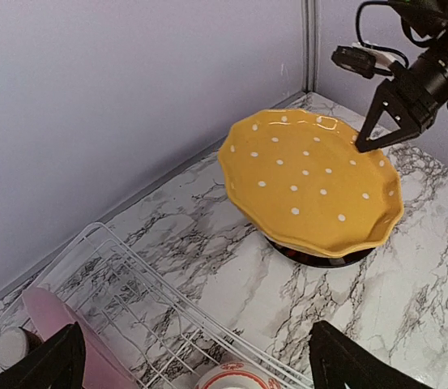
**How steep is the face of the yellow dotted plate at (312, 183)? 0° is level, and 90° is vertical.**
10°.

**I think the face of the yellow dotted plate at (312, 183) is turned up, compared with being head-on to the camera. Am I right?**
Yes.

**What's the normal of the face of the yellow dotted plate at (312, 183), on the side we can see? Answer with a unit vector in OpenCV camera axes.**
x=0.05, y=-0.62, z=-0.78

